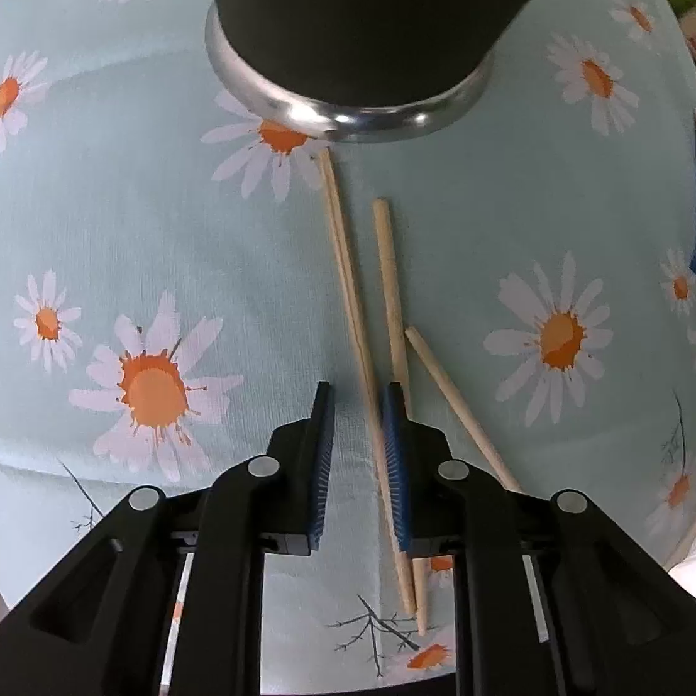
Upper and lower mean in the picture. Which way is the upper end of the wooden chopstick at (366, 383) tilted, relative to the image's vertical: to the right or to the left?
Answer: Left
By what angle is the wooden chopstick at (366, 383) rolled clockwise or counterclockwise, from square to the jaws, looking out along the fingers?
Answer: CCW by 11°
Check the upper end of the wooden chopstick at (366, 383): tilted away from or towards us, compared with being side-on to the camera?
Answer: Towards
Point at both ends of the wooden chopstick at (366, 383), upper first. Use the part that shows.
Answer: (323, 149) and (411, 614)
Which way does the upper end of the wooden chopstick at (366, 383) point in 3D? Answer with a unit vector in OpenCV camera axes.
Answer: (-0.18, -0.97, -0.15)
